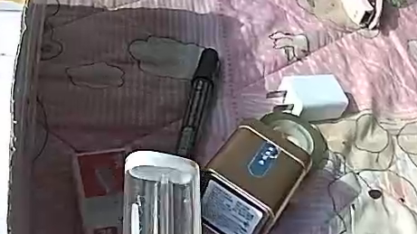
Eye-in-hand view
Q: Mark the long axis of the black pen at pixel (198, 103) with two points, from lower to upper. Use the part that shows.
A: (183, 157) and (213, 49)
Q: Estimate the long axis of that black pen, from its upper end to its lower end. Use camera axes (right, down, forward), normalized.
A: x=-0.18, y=0.71, z=-0.68
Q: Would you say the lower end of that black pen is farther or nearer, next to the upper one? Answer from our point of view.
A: nearer
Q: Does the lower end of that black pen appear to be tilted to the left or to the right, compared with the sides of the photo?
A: left
